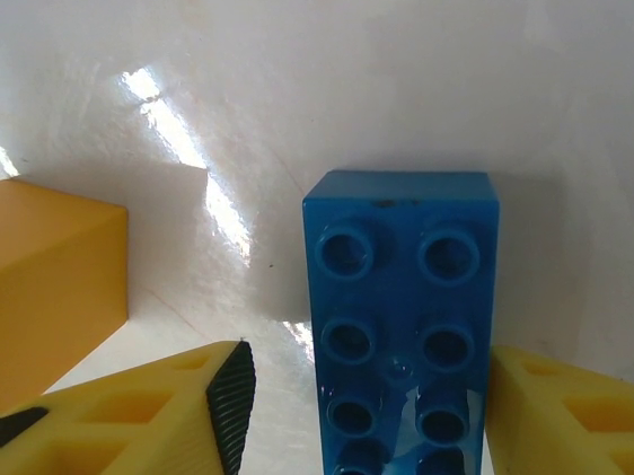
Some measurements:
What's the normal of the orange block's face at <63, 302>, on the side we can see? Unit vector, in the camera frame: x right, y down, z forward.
x=0.96, y=0.22, z=-0.17
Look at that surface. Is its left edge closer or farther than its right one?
Closer
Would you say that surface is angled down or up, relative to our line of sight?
Down
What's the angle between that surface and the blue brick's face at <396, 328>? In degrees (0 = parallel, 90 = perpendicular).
88 deg
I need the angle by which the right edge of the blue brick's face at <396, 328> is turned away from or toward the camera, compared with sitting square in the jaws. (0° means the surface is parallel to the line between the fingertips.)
6 deg toward
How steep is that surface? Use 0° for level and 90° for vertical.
3 deg
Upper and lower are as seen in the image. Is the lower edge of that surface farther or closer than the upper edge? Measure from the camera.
Farther
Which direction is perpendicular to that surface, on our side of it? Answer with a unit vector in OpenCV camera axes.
x=-0.21, y=0.37, z=-0.91
